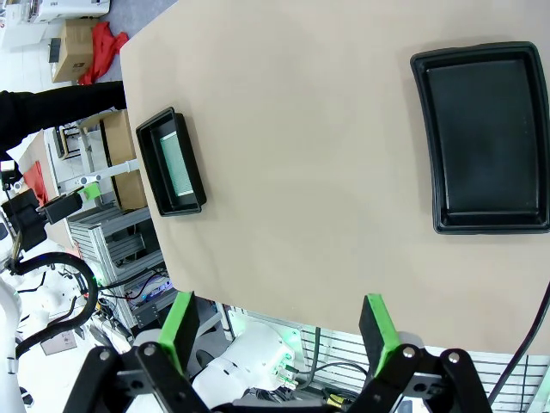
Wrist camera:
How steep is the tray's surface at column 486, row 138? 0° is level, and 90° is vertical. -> 0 deg
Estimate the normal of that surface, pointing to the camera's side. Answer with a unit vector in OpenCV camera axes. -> x=-0.56, y=0.29, z=-0.77
